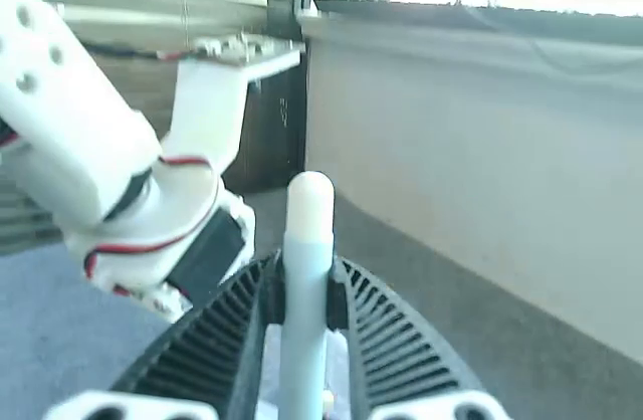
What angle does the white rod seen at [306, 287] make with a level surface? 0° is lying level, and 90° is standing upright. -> 78°.
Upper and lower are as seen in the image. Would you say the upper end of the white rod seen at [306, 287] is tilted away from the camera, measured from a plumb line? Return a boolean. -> True
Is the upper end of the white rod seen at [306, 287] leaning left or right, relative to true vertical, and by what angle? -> 0°.
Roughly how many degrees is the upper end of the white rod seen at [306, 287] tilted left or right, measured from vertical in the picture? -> 3° right.
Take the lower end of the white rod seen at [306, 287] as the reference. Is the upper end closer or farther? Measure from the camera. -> Closer.
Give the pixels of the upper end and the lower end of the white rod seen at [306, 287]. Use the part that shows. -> [312, 172] and [298, 419]
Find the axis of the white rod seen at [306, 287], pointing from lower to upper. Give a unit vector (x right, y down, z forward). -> (0.06, -0.97, -0.24)
